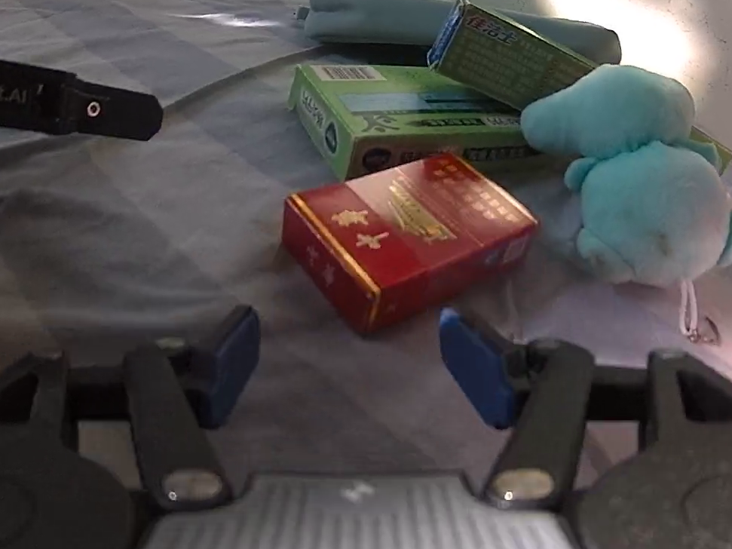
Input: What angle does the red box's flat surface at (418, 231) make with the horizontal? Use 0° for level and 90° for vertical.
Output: 2°
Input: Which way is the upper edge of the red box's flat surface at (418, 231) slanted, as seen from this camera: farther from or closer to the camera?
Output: farther from the camera
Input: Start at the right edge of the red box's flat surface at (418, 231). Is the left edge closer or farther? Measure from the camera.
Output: closer
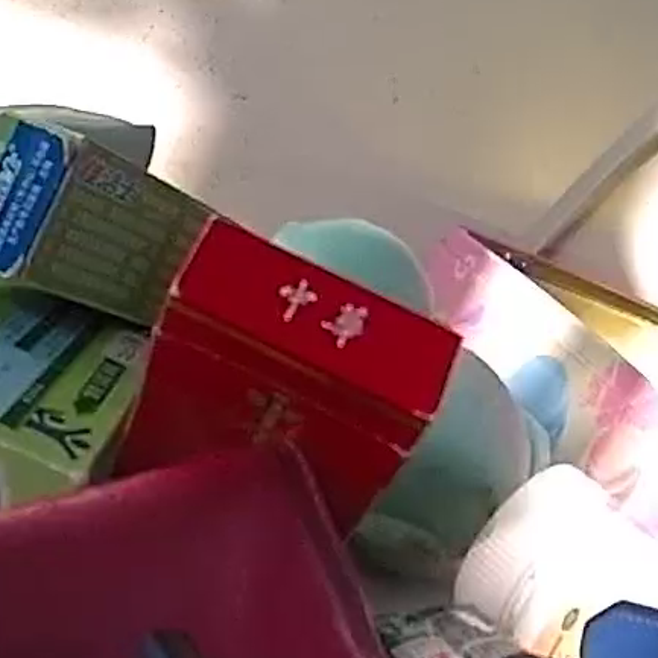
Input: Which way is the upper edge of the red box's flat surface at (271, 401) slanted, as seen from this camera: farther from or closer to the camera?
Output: closer to the camera
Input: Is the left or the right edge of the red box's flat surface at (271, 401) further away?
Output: the left edge
